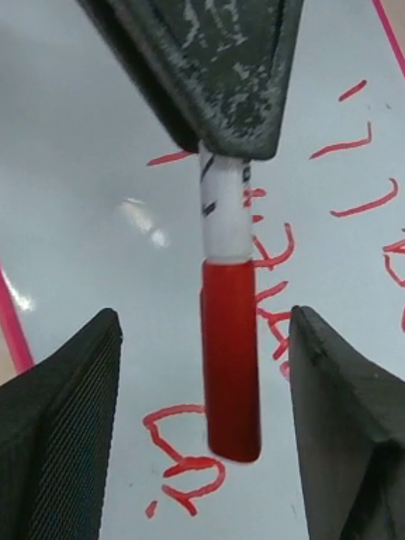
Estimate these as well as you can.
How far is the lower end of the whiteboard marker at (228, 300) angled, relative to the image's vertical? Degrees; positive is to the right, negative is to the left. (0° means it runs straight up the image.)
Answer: 2
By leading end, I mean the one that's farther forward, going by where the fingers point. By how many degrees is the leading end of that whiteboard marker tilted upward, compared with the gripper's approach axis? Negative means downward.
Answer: 48
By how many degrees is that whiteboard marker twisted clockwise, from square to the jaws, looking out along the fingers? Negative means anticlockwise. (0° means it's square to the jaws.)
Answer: -3
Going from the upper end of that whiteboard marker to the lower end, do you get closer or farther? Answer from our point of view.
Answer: Farther
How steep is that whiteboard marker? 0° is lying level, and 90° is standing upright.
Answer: 7 deg
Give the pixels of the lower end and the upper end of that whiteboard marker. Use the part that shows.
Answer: (232, 462) and (223, 144)
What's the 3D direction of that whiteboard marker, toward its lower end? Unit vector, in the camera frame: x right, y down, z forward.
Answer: [0.03, 0.98, 0.18]
